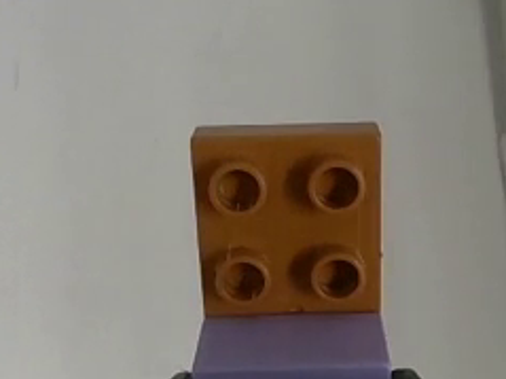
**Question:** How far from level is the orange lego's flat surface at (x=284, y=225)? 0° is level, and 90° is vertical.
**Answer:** 39°

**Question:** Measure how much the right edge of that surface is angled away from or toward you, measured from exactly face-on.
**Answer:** 2° toward

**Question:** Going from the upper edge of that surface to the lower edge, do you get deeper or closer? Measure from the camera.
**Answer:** deeper

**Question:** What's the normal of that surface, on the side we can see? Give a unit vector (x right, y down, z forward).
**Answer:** [-0.07, 0.17, -0.98]

